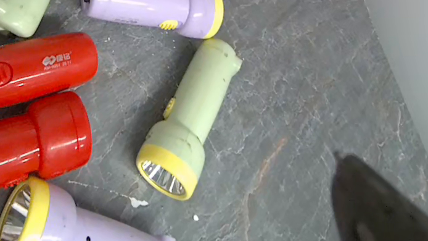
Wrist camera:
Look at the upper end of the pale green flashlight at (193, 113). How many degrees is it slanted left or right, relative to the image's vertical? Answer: 24° right
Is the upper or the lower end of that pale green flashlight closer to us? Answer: lower
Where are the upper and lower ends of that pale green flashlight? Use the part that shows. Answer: (224, 42) and (159, 191)
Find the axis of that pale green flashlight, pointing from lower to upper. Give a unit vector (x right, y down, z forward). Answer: x=0.36, y=-0.77, z=0.53
